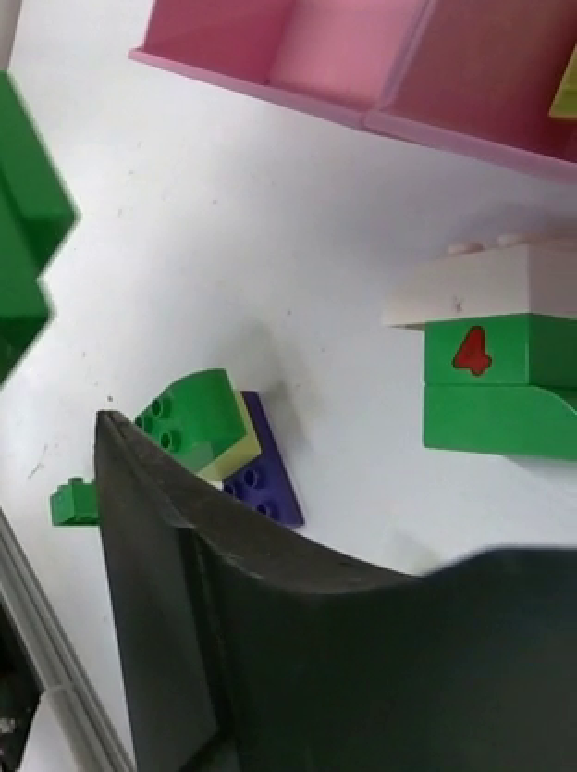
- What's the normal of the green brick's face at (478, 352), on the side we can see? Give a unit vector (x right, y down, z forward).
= x=-0.74, y=-0.06, z=-0.67
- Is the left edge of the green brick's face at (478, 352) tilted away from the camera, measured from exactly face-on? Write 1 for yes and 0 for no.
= 1
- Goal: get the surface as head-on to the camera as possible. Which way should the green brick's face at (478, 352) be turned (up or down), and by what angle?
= turn it down by 6°
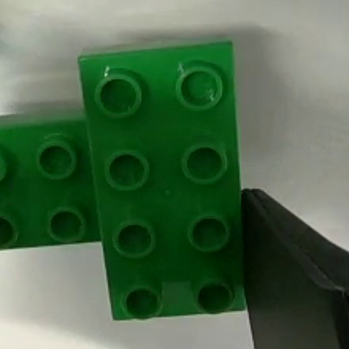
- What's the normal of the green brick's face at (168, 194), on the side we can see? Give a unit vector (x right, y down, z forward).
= x=0.06, y=0.32, z=-0.94
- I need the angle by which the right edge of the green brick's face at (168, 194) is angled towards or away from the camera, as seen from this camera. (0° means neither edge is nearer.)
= away from the camera by 3°
